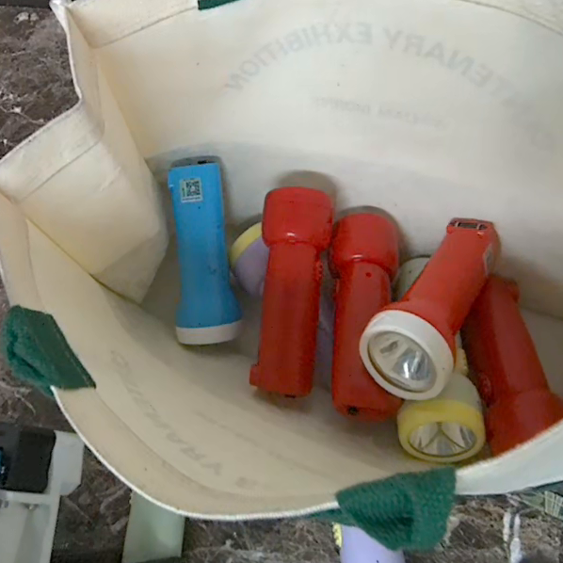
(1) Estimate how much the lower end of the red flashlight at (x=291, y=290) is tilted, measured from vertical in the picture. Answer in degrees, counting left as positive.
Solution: 4
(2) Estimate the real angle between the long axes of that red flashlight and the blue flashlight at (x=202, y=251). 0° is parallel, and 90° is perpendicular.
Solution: 17 degrees
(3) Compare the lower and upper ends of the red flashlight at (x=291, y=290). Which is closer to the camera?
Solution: Lower
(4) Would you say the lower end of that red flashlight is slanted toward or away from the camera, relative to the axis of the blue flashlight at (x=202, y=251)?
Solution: Toward
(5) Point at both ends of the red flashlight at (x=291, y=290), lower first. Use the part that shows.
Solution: (x=284, y=396) and (x=297, y=187)
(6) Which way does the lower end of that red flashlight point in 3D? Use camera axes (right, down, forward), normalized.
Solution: x=-0.07, y=0.98, z=-0.16
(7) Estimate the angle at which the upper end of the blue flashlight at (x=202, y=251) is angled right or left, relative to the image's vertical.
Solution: 7 degrees left
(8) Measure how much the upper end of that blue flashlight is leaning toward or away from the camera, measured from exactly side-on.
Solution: 0 degrees
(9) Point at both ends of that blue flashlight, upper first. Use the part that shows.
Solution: (x=191, y=159) and (x=212, y=344)
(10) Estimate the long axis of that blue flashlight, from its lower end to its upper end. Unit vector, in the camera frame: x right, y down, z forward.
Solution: x=-0.12, y=-0.99, z=-0.06
